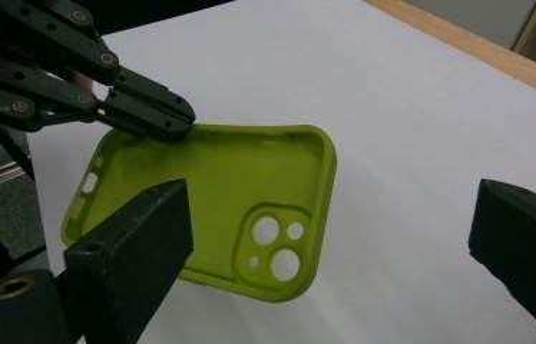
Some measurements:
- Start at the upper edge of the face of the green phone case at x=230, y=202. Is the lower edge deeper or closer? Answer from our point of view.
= Closer
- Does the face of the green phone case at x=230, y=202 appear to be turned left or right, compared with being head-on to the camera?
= Left
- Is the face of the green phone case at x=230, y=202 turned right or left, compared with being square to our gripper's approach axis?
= Left
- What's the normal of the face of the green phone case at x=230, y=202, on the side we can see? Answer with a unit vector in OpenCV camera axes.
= x=-0.44, y=-0.34, z=-0.83
